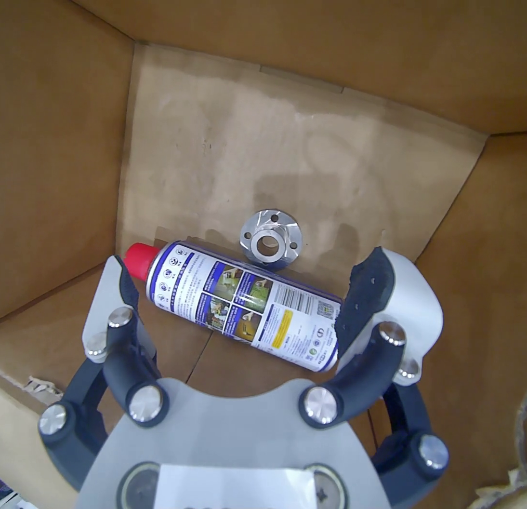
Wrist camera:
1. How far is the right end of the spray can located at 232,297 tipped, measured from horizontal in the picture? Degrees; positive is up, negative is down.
-23
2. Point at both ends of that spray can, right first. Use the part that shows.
341,342 and 126,252
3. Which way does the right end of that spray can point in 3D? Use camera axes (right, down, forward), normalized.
[0.93, 0.36, -0.04]
